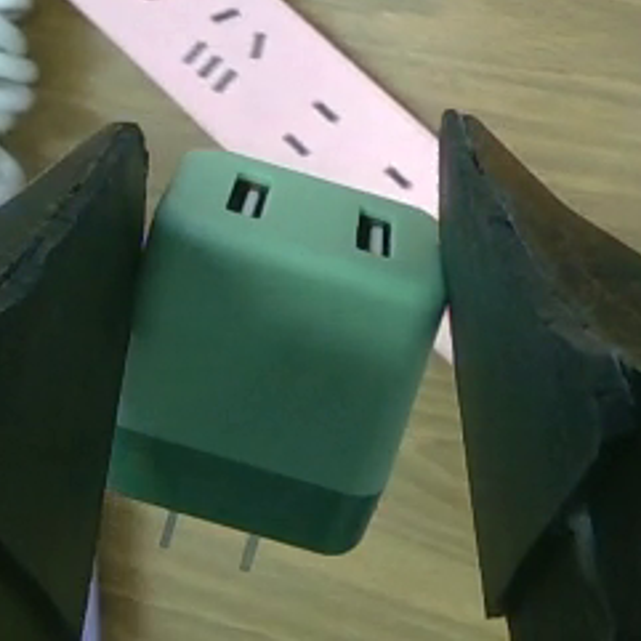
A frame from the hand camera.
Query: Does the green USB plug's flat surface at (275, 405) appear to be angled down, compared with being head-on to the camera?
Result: yes
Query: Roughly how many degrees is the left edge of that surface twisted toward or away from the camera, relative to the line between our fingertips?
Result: 5 degrees away
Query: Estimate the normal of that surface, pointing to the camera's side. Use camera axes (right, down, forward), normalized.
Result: x=-0.10, y=0.50, z=-0.86
